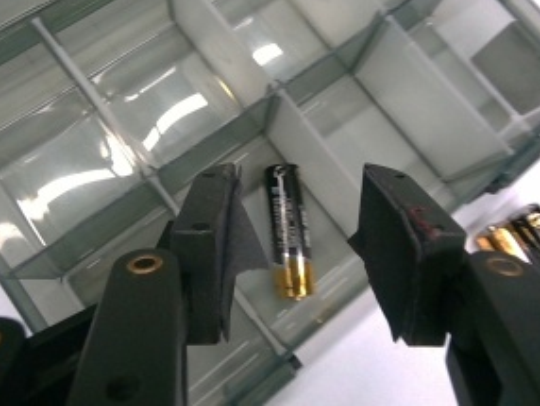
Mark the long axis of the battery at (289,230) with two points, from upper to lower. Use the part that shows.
(282,164) and (297,299)

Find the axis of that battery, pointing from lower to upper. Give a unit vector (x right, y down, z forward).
x=-0.10, y=-0.99, z=0.13

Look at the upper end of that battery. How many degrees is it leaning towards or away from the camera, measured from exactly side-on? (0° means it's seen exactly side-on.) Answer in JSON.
{"direction": "away", "degrees": 3}

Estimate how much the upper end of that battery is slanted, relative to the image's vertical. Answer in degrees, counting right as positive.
-6

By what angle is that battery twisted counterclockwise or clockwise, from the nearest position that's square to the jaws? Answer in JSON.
{"direction": "counterclockwise", "degrees": 6}

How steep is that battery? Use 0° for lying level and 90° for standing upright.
1°

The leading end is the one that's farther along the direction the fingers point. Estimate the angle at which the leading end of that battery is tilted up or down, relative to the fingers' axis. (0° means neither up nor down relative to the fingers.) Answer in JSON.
{"direction": "up", "degrees": 62}

